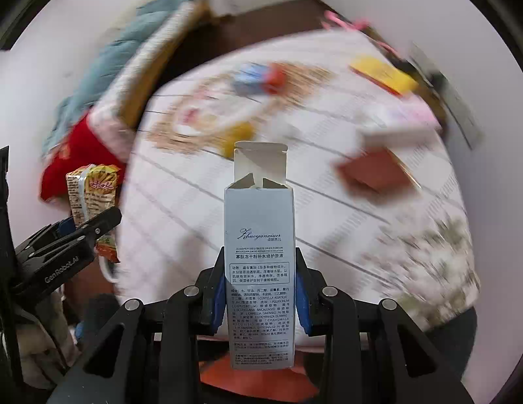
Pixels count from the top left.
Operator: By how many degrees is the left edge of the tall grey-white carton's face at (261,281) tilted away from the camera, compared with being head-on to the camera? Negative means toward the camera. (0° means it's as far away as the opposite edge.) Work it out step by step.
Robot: Normal (right, down, forward): (0.01, -0.19, -0.98)
Result: -1
